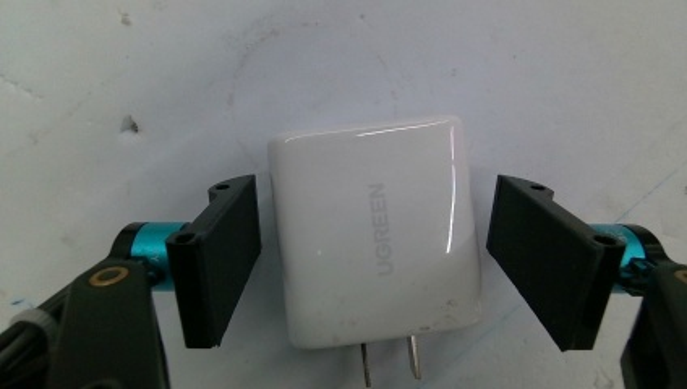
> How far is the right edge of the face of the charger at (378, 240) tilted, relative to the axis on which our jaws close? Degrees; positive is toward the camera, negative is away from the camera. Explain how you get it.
Normal (right, down, forward): [0.04, -0.02, -1.00]
Line between the fingertips: [1.00, 0.00, 0.00]
Result: -2
